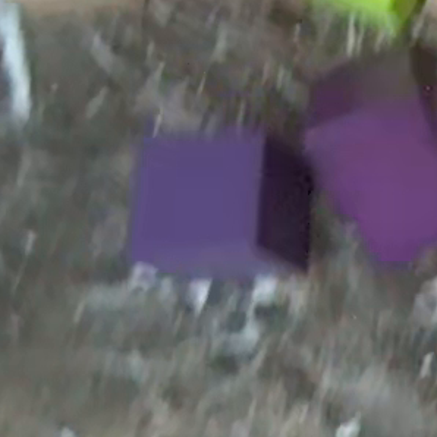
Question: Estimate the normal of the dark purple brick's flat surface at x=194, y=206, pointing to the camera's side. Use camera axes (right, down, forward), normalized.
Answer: x=-0.42, y=-0.25, z=-0.87

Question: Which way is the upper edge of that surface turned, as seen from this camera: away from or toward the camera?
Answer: Away.

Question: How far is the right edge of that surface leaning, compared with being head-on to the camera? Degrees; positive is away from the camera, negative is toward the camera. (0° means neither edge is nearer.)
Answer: -27

